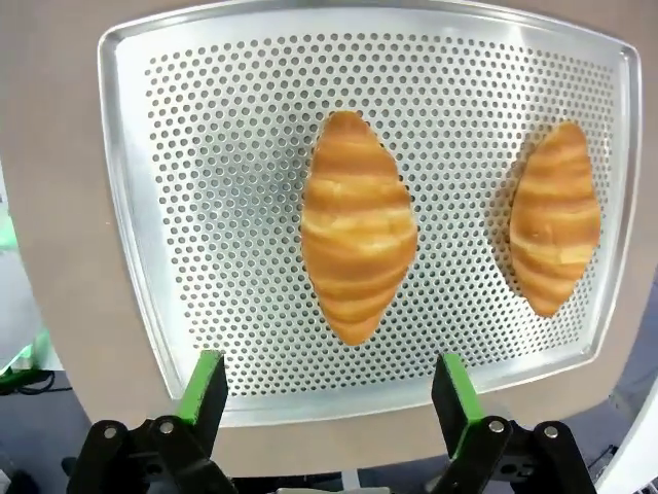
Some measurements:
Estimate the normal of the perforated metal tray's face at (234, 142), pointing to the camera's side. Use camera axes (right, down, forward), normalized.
x=0.09, y=0.34, z=-0.94
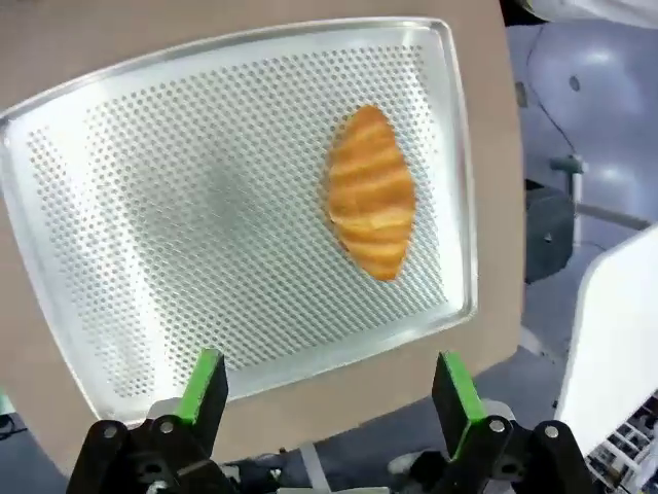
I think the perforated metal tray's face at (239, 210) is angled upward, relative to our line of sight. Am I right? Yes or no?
no
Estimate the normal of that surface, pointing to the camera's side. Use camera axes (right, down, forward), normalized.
x=0.28, y=0.25, z=-0.93
